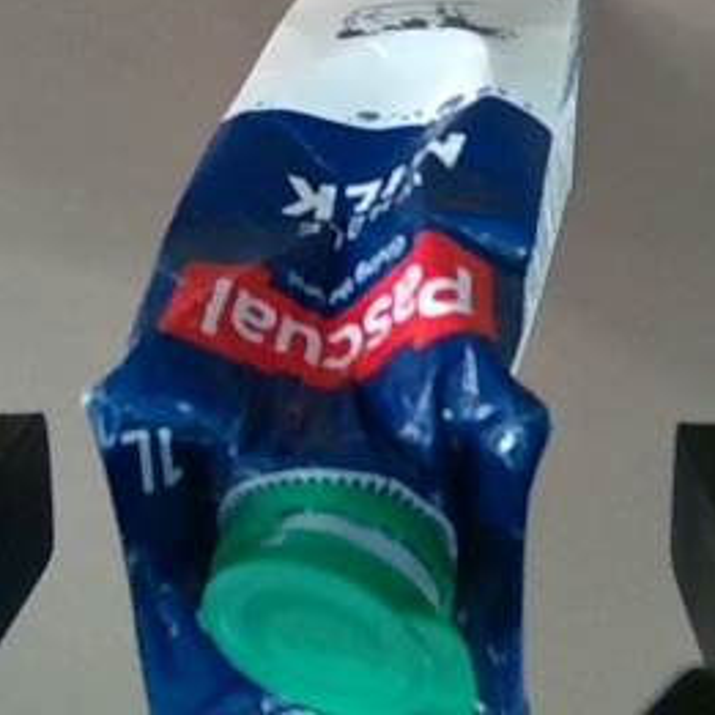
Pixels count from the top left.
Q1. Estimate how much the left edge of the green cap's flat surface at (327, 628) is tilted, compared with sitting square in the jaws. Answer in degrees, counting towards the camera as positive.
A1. -12

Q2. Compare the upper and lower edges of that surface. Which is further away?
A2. Lower

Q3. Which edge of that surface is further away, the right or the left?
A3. Left

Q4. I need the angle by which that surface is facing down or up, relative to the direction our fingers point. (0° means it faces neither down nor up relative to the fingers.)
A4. 20° down

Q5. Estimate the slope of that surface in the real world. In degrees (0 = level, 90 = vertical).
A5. 6°

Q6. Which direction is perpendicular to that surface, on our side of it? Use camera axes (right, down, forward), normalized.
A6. x=-0.26, y=0.65, z=-0.71

